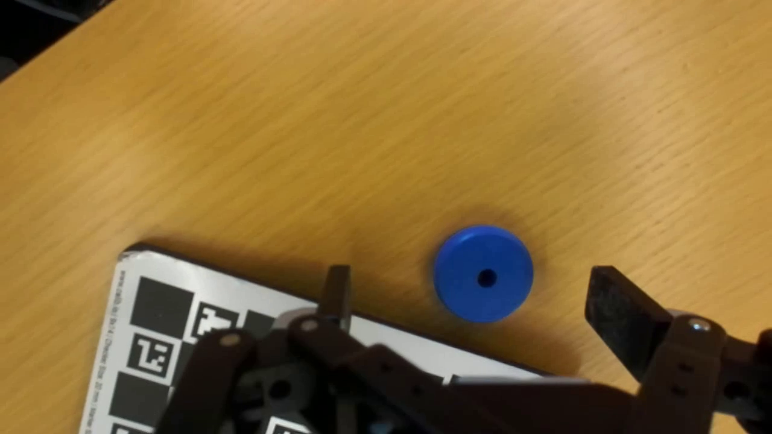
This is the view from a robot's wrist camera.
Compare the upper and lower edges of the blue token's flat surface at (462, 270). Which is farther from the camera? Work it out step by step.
Normal (right, down, forward): [0.00, 0.23, -0.97]
Result: lower
